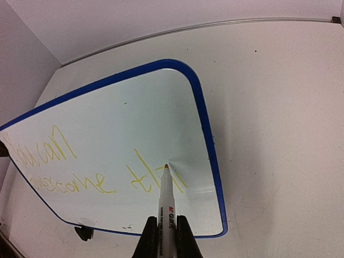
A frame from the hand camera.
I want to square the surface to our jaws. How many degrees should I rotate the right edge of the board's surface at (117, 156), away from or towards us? Turn it 11° away from us.
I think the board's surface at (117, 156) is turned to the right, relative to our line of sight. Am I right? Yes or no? No.
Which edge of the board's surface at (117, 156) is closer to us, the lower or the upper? Upper.
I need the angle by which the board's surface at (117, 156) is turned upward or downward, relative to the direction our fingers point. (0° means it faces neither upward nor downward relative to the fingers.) 5° down.
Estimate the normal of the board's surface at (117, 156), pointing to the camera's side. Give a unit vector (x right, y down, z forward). (-0.17, 0.51, -0.84)
